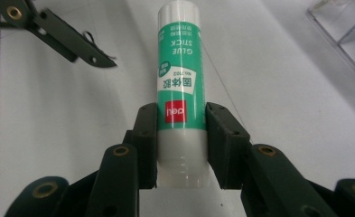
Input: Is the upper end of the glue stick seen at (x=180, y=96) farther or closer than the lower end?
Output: Farther
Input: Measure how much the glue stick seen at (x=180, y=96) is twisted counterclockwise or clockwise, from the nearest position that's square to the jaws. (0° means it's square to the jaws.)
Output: 1 degree CCW
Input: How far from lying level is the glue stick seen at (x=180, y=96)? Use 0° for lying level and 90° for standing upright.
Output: 10 degrees
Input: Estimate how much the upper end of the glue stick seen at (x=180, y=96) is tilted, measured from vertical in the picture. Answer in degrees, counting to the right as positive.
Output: -2
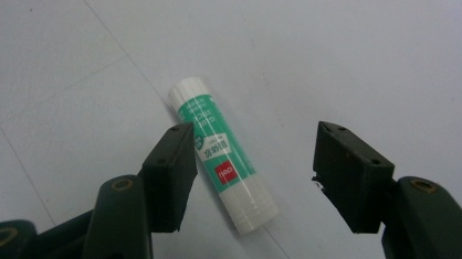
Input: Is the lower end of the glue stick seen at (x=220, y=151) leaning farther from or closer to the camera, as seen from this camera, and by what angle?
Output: 12 degrees closer
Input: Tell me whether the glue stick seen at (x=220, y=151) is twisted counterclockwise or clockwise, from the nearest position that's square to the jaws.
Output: CCW
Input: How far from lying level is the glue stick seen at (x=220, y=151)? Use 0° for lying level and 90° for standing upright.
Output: 0 degrees
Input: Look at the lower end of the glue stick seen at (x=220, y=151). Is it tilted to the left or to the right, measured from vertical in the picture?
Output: Right
